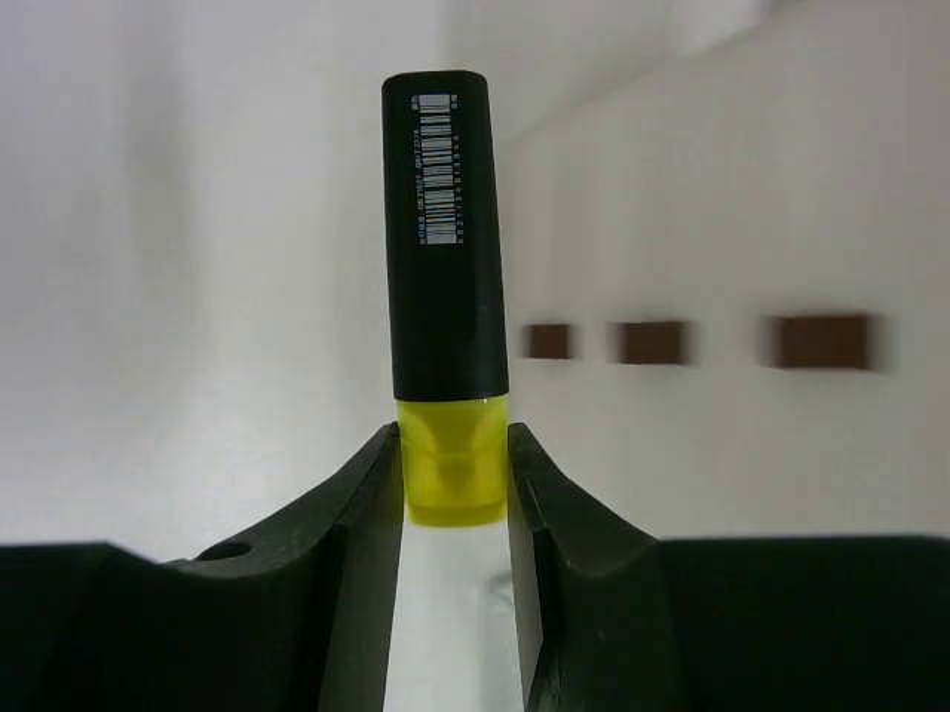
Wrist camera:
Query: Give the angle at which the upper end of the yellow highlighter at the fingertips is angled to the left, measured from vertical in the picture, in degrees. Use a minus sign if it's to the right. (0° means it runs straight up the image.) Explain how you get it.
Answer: Ends: upper (435, 71); lower (453, 526)
Result: 2
